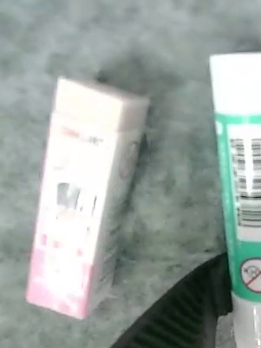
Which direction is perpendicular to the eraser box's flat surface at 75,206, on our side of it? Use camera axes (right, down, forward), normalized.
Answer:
(-0.34, 0.22, -0.91)
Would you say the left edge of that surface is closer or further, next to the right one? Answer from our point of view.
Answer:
Further.
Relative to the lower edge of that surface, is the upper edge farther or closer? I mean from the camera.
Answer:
Closer.
